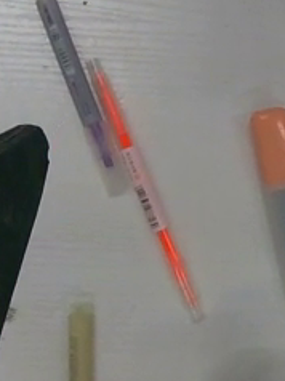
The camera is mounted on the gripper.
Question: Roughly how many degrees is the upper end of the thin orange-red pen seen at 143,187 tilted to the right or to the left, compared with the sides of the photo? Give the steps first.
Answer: Ends: upper 90,60; lower 199,319
Result: left by 23 degrees

